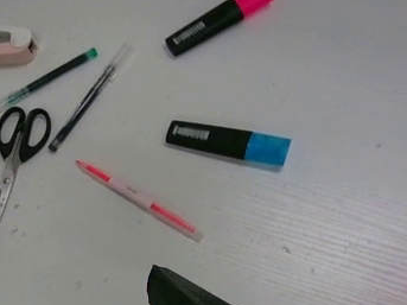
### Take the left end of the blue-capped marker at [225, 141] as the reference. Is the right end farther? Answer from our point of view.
no

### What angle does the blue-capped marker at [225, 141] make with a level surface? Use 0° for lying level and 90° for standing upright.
4 degrees

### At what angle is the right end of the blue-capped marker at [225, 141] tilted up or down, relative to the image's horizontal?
down by 10 degrees

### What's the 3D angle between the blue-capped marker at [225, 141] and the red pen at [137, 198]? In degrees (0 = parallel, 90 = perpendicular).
16 degrees

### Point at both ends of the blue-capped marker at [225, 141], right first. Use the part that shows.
[287, 153] and [167, 131]

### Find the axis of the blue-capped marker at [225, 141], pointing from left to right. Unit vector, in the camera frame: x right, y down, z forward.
[0.95, 0.22, -0.22]

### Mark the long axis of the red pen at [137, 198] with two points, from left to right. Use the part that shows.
[76, 161] and [202, 237]

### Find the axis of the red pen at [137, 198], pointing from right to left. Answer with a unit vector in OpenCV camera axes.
[-0.85, -0.47, 0.25]

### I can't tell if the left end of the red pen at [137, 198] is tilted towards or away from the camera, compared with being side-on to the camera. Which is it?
away

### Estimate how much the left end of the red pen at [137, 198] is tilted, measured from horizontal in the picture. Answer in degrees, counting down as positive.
-31

